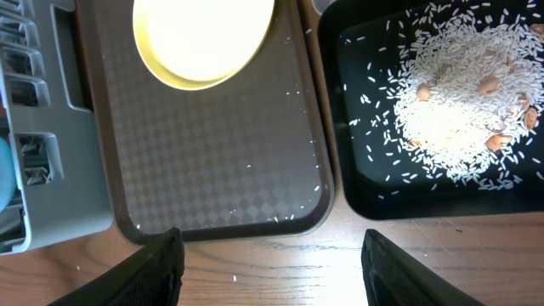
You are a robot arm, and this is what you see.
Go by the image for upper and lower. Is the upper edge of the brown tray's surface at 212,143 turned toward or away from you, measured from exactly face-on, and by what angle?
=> Toward by 1°
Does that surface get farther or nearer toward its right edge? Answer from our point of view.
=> Nearer
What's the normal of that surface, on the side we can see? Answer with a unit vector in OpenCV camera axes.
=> [-0.36, 0.05, -0.93]
